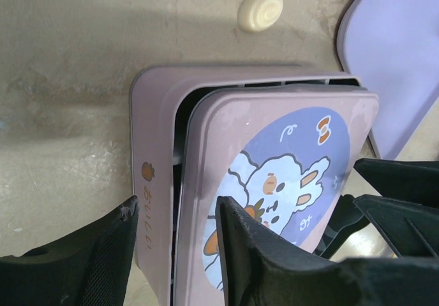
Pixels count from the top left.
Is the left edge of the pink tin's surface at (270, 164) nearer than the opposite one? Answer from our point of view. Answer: Yep
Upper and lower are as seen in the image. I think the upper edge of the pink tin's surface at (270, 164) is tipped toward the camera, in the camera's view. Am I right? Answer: Yep
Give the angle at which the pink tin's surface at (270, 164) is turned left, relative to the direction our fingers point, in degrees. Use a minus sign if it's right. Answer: -34
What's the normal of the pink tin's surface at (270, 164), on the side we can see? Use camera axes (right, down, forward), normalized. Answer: x=0.60, y=0.38, z=-0.70
